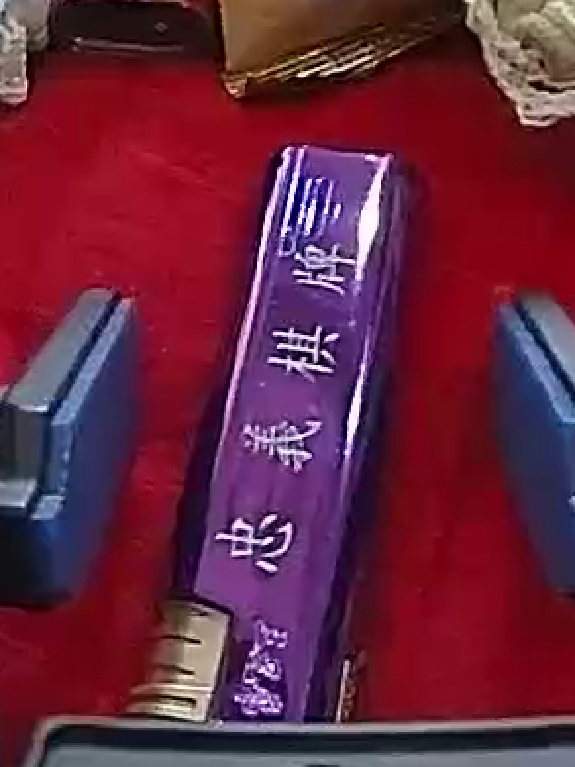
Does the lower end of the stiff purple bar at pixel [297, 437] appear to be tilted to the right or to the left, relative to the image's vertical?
left
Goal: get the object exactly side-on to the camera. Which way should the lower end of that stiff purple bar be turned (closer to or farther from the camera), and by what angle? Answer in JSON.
{"turn": "farther", "degrees": 37}
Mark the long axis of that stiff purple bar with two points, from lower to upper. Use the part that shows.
[246, 725] and [345, 147]
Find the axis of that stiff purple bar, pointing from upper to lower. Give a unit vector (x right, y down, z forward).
[-0.14, 0.79, -0.60]
